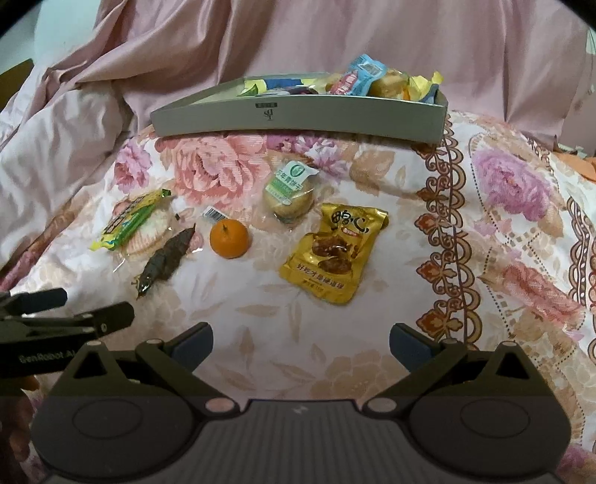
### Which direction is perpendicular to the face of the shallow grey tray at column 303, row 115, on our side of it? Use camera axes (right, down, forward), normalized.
(-0.35, 0.73, -0.59)

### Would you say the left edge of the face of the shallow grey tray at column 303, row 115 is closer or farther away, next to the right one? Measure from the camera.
farther away

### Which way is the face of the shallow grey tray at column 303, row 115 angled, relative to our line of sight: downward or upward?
down

